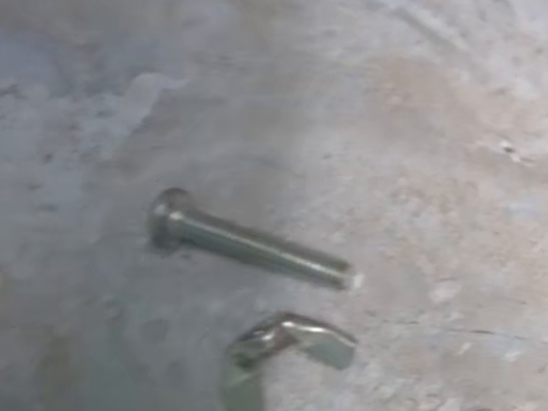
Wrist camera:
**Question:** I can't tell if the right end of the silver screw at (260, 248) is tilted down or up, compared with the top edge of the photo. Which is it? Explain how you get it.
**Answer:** Ends: right (355, 280); left (149, 211)
Result: down

